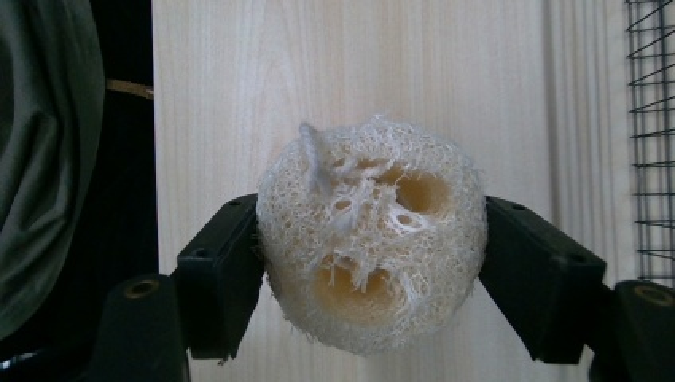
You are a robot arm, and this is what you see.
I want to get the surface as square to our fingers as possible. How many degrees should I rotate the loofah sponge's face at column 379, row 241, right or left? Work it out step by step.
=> Normal (right, down, forward): [0.05, 0.14, -0.99]
Fingers: [-0.01, -0.31, 0.95]
Result: Turn it 2 deg left
